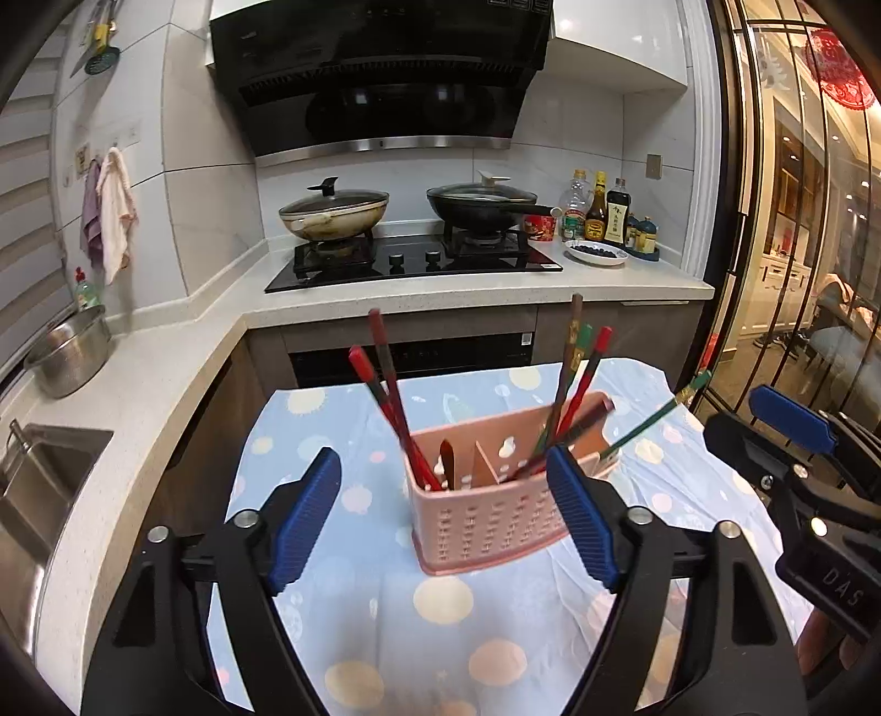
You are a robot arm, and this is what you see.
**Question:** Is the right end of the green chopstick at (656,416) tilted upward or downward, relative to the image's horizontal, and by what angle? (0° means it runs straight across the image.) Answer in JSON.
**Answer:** {"direction": "up", "degrees": 37}

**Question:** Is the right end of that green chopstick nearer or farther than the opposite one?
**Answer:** Nearer.

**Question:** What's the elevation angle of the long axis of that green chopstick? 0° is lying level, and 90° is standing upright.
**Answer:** 57°.

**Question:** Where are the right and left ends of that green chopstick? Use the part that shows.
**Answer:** (710,372) and (599,457)

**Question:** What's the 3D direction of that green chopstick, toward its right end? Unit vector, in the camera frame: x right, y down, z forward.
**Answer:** x=0.53, y=-0.63, z=-0.57

